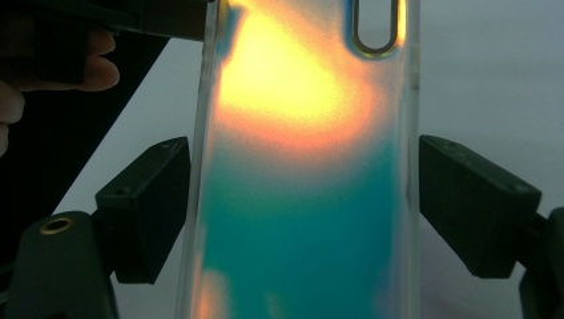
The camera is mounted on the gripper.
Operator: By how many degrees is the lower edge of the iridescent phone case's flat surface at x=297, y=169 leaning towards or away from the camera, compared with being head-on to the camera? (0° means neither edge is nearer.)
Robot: 4° towards
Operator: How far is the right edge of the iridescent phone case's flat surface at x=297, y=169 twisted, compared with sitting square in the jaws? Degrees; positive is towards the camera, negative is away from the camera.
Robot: 2
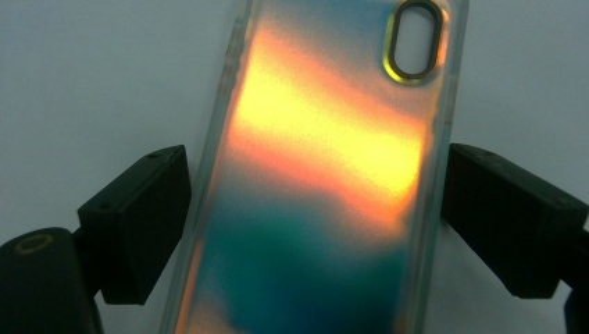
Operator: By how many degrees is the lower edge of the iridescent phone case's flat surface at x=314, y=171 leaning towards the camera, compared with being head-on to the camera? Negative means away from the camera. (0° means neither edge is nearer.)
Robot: 14
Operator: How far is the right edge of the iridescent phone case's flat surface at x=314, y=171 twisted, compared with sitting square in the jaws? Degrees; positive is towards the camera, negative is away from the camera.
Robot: -2
